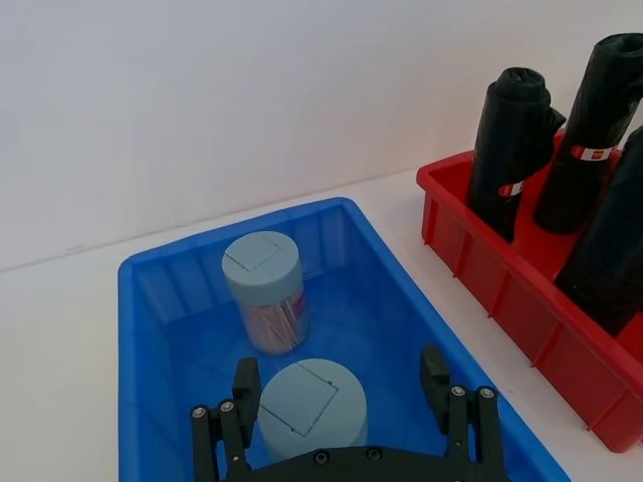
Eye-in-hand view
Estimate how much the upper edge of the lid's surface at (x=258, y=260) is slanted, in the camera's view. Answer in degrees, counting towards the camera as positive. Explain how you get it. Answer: Normal (right, down, forward): (-0.03, -0.73, -0.68)
Result: -45
